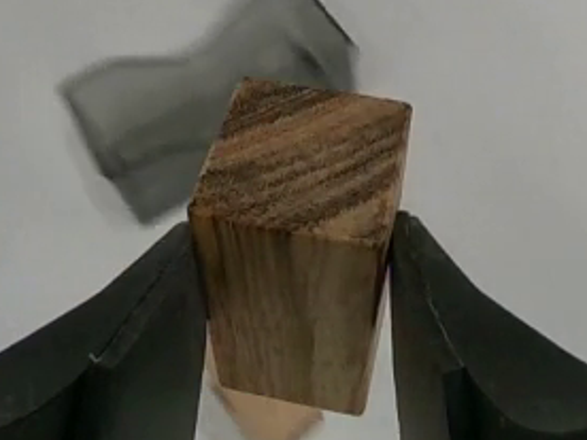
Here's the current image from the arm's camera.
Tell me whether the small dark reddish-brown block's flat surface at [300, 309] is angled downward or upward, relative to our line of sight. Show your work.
Normal (right, down, forward): [-0.23, 0.76, -0.60]
Result: downward

